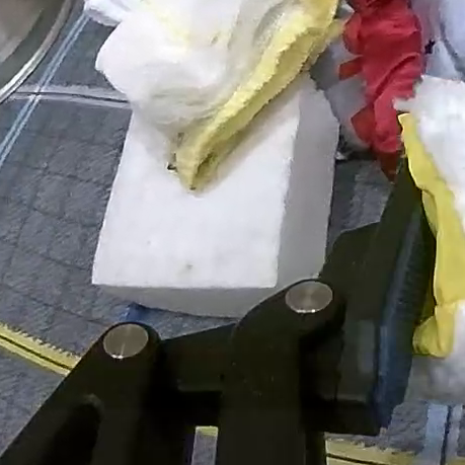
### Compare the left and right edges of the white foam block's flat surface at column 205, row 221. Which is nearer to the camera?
Right.

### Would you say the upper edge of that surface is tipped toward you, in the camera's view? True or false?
False.

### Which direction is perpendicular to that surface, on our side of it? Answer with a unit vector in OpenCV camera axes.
(-0.54, -0.32, -0.78)

